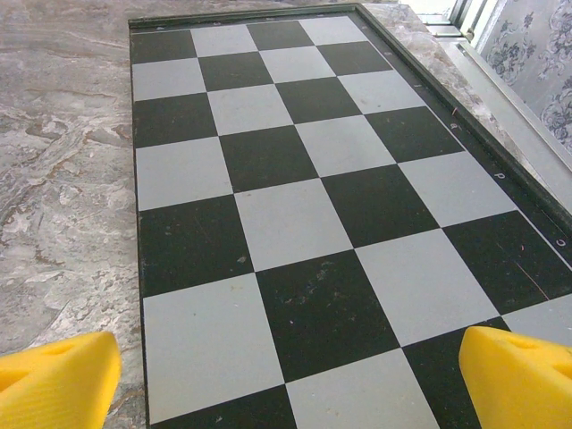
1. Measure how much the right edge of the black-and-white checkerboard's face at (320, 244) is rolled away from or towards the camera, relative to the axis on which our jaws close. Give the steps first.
Normal (right, down, forward): x=0.04, y=-0.62, z=-0.79
Line between the fingertips: x=1.00, y=-0.02, z=-0.01
Result: 3° away from the camera.
